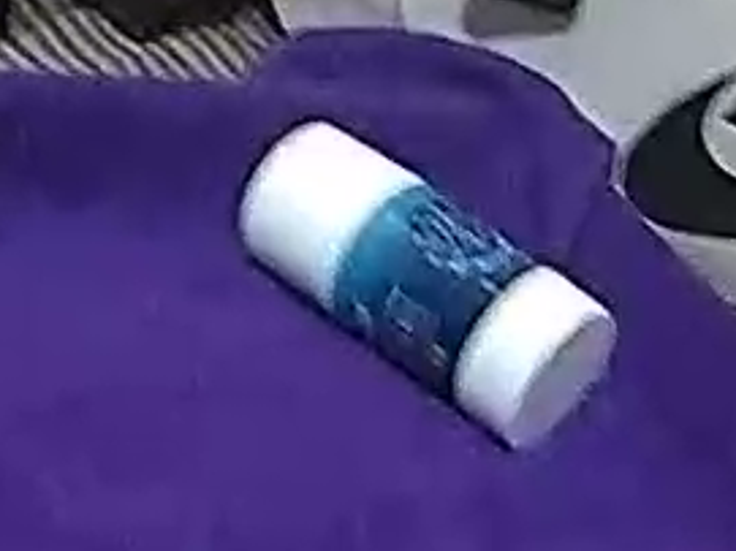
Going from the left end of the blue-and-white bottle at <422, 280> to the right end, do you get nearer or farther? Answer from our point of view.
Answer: Nearer
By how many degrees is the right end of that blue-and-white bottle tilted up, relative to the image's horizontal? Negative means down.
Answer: -39
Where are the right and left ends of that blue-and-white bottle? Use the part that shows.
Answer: <577, 409> and <261, 158>
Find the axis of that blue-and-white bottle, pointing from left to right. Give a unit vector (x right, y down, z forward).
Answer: (0.71, 0.56, -0.42)
